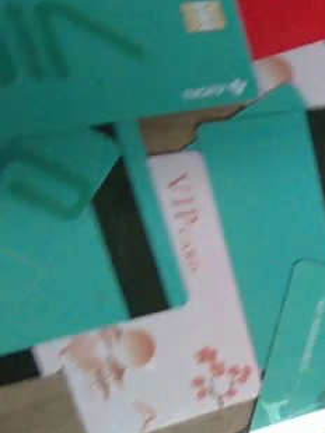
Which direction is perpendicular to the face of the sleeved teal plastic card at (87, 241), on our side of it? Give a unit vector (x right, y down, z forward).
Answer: [0.00, 0.06, -1.00]
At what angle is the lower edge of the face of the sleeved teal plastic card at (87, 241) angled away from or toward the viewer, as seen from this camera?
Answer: 6 deg away from the viewer.
